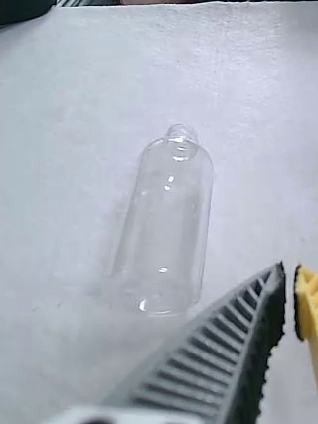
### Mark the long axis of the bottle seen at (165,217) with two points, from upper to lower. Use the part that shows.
(181,125) and (148,314)

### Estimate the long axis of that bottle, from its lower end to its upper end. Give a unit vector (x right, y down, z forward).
(0.13, -0.77, 0.62)

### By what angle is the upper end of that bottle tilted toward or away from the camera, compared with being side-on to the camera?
Away by 40°

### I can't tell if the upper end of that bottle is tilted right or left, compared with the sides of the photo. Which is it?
Right

